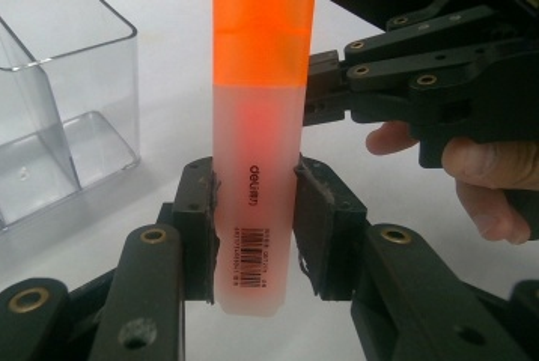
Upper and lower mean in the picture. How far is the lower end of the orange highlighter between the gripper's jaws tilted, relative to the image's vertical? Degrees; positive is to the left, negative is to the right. 3
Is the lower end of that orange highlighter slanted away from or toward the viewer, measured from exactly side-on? away
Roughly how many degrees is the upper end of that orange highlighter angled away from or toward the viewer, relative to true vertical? 31° away
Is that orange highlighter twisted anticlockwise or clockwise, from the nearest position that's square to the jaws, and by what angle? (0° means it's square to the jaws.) 1° clockwise
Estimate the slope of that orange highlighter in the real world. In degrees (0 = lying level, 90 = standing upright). 55°
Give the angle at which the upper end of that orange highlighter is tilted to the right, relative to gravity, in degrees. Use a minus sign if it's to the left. -19
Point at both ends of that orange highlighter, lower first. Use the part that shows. [248, 314] and [266, 0]
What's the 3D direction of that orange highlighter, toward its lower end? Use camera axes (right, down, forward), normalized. [-0.07, 0.95, 0.30]
